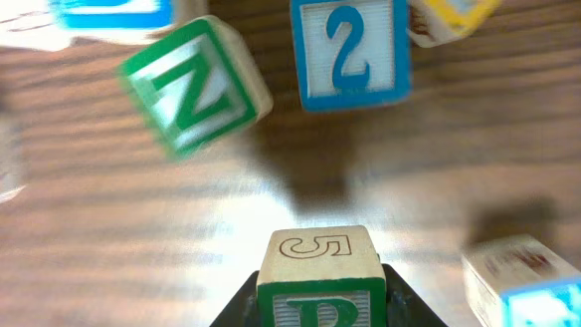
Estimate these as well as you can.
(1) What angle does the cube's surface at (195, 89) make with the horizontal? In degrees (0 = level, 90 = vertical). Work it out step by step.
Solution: Normal (right, down, forward): (-0.05, 0.24, -0.97)
Up: (-0.06, 0.24, -0.97)
Result: 1 deg
